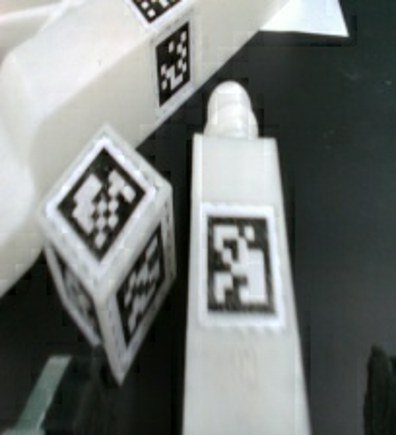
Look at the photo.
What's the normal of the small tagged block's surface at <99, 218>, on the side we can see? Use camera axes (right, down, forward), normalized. (-0.01, -0.64, -0.77)
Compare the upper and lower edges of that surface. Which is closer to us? the lower edge
